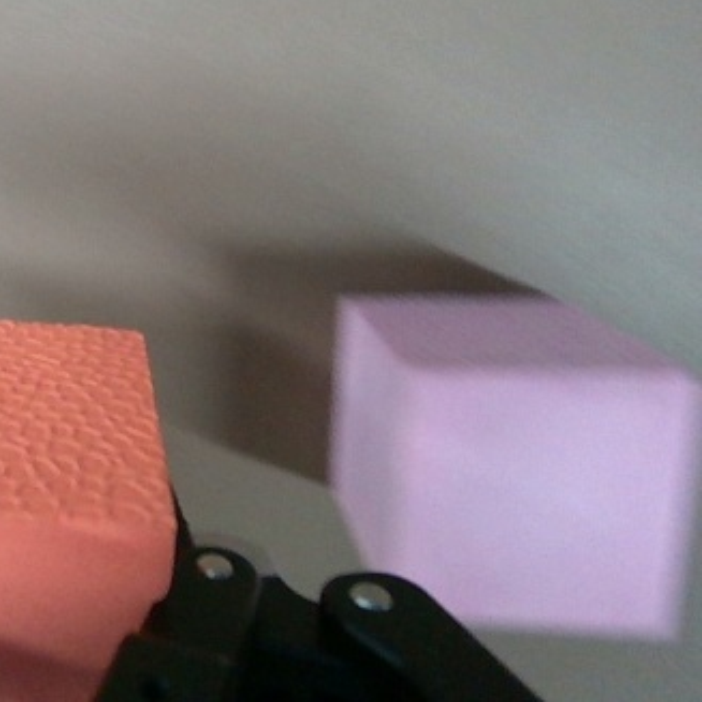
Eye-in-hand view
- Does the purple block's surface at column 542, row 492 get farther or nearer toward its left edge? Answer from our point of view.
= nearer
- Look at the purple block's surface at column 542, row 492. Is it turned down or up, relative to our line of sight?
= down
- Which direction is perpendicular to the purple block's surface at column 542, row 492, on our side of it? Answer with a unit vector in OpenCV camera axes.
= (0.24, 0.35, -0.91)
